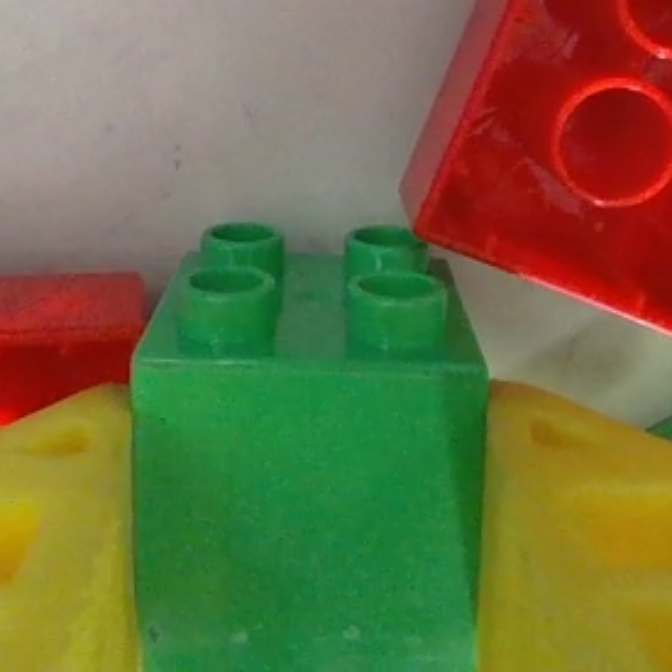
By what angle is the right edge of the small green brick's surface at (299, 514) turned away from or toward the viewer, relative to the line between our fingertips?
Toward by 1 degree
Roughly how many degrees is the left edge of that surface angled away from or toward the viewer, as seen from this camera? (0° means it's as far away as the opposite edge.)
Away by 2 degrees
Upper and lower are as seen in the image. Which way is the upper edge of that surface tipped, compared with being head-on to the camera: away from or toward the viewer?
Toward
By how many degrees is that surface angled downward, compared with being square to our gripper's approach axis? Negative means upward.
-21
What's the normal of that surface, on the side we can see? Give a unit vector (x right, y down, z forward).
x=0.01, y=0.33, z=-0.94
